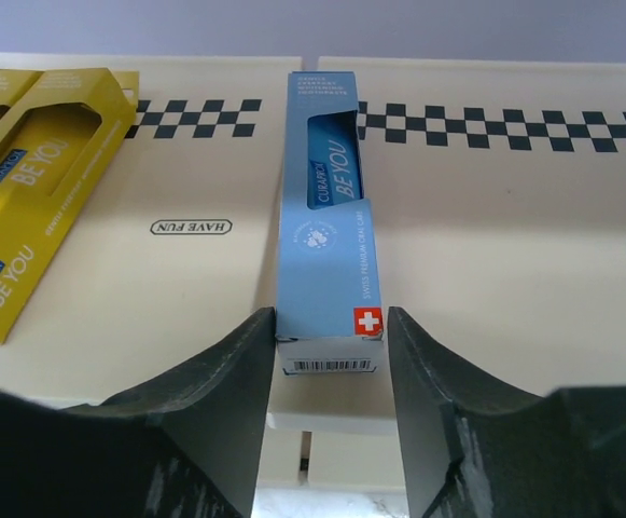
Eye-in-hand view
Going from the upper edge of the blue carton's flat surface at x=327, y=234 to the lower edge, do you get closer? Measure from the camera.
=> Yes.
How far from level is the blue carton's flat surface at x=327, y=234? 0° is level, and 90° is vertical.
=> 0 degrees.
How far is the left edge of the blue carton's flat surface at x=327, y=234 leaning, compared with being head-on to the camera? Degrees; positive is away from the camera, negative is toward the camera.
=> 3
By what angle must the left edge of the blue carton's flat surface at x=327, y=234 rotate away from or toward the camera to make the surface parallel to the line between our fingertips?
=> Turn it 1 degree away from the camera.
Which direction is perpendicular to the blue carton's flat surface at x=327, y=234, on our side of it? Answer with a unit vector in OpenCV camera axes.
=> (-0.06, -0.58, -0.82)
